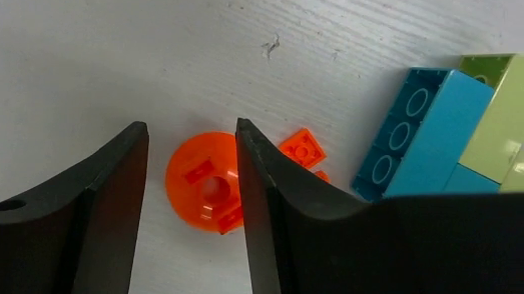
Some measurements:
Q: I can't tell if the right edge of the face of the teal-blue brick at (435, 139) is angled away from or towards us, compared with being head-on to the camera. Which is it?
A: Away from us
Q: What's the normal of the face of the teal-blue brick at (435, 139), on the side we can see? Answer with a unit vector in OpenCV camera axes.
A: x=0.10, y=0.21, z=-0.97
